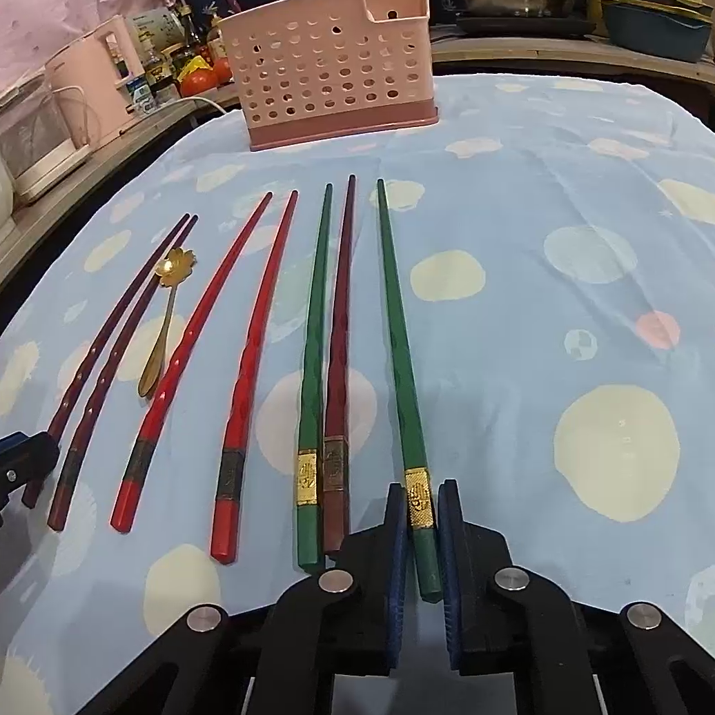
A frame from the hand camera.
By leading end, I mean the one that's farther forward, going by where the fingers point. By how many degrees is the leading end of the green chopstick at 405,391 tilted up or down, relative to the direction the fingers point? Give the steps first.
Ends: upper 380,179; lower 432,603
Axis, lower to upper (right, down, forward): x=-0.02, y=-0.72, z=0.69
Fingers: x=0.15, y=-0.18, z=0.97
Result: up by 37°
